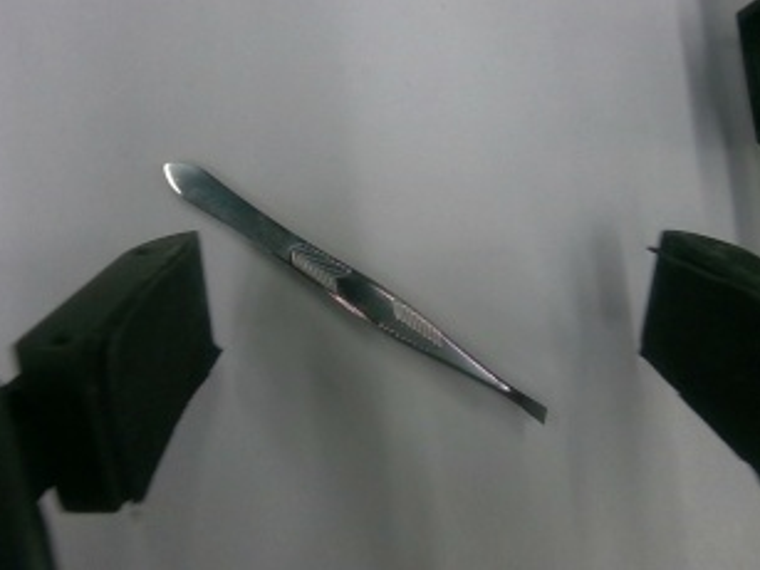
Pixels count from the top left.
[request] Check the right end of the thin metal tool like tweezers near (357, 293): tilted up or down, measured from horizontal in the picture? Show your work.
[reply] Ends: right (546, 418); left (165, 165)
Result: Down.
